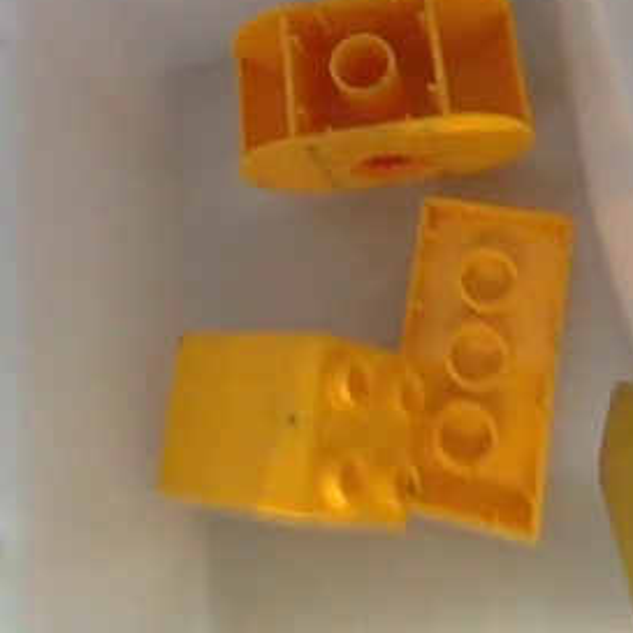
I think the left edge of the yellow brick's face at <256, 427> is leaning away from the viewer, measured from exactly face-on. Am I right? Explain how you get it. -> Normal (right, down, forward): [-0.54, -0.10, -0.83]
Result: Yes
